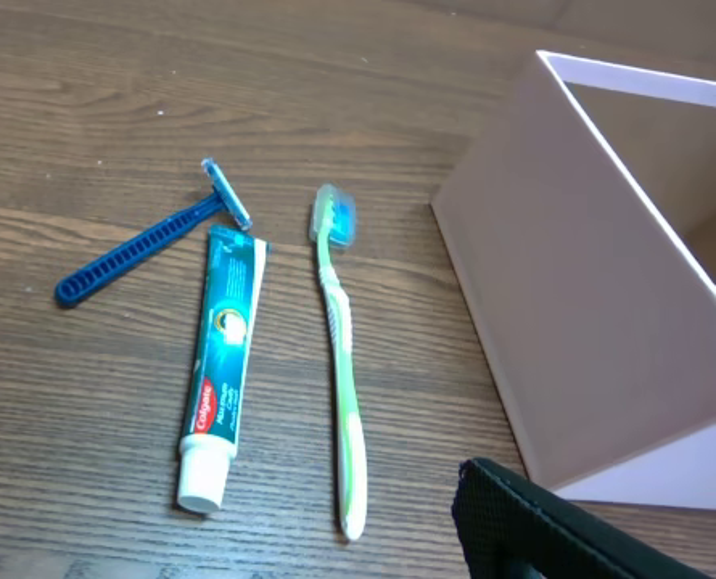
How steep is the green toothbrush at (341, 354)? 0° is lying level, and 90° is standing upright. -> 0 degrees
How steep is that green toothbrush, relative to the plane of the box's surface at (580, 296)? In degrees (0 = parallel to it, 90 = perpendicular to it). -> 3 degrees
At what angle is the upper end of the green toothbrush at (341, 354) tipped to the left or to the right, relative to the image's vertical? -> to the left by 6 degrees
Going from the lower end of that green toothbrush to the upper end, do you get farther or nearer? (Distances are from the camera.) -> farther
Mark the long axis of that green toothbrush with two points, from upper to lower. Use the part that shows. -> (323, 184) and (360, 539)
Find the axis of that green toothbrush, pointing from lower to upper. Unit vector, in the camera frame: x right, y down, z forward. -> x=-0.11, y=-0.78, z=0.62
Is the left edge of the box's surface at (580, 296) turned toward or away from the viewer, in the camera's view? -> away from the viewer
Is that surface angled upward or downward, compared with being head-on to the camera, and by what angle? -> upward by 10 degrees
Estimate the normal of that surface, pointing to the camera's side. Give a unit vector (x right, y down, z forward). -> x=-0.91, y=-0.13, z=-0.39
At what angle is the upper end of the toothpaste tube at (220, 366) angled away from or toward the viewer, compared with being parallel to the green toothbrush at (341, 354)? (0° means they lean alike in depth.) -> away from the viewer by 3 degrees
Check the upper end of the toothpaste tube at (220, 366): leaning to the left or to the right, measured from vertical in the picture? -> to the right
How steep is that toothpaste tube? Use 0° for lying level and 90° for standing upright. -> 3 degrees
